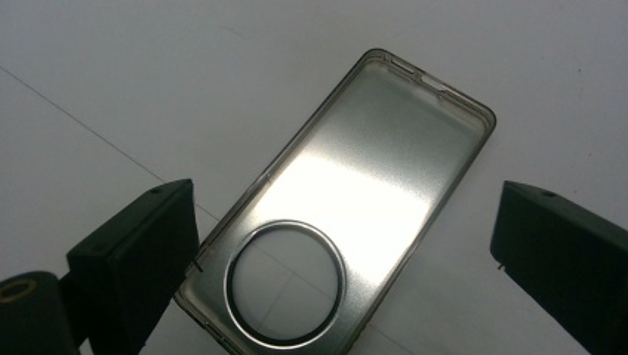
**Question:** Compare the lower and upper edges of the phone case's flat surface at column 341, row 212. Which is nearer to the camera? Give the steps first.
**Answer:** Normal (right, down, forward): [-0.06, -0.30, -0.95]
Result: Lower

